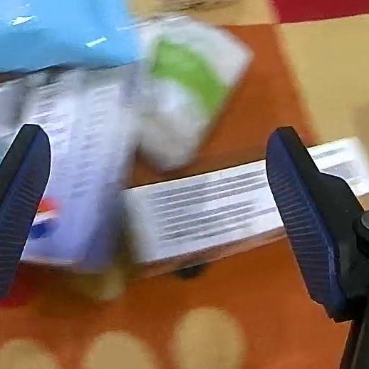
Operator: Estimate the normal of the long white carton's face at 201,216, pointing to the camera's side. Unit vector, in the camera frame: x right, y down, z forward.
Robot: (0.28, -0.32, -0.90)
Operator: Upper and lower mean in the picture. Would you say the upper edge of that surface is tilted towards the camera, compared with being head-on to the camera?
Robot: no
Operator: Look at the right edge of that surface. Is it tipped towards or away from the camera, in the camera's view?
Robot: away
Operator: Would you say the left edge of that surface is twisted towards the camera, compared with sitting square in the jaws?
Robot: yes
